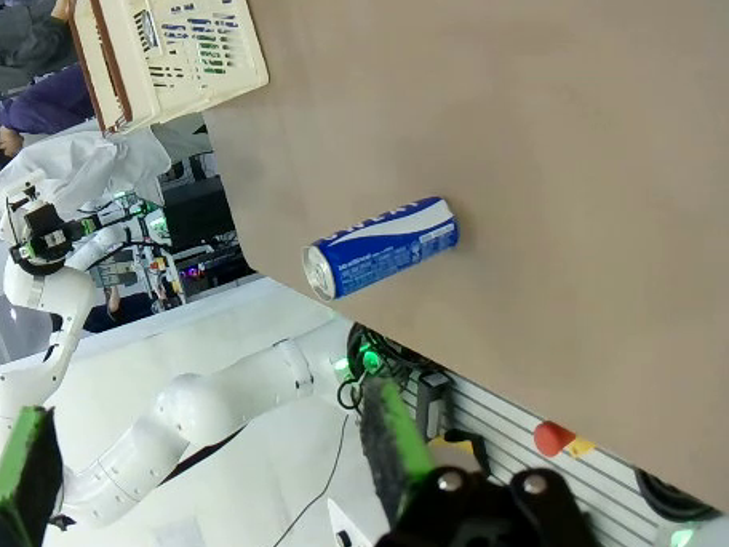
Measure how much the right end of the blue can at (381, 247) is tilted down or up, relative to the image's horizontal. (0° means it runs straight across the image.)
25° up
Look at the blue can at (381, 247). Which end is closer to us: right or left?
Left
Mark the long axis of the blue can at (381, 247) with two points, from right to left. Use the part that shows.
(453, 214) and (309, 280)
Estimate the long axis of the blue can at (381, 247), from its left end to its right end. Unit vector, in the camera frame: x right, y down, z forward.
x=0.83, y=-0.38, z=0.41
